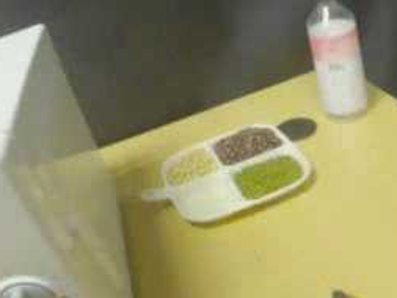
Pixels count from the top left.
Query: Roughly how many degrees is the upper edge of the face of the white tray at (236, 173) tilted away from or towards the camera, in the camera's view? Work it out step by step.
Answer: Normal (right, down, forward): x=-0.32, y=-0.76, z=-0.57
Result: 49 deg away from the camera
